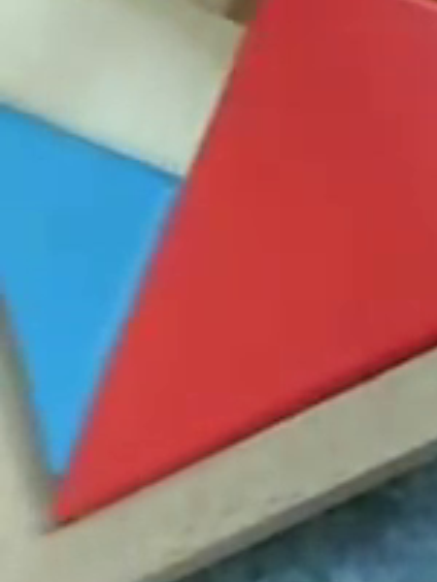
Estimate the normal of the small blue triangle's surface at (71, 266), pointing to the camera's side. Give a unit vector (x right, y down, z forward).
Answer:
[-0.63, -0.08, -0.77]
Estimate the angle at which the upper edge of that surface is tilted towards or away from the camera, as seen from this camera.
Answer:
8° away from the camera
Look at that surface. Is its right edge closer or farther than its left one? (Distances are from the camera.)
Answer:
closer
